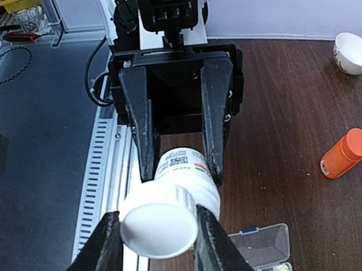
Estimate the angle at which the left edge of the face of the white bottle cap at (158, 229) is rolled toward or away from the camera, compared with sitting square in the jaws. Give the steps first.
Normal (right, down, forward): x=0.06, y=0.24, z=-0.97
Line between the fingertips: x=1.00, y=-0.03, z=0.08
Result: 2° away
